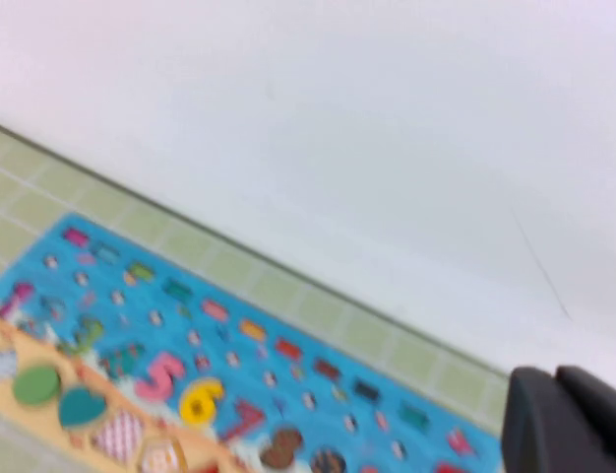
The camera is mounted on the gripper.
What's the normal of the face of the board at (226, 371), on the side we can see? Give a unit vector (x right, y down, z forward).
[0.19, -0.55, -0.81]
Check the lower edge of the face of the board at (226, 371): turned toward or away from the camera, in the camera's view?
Toward the camera.
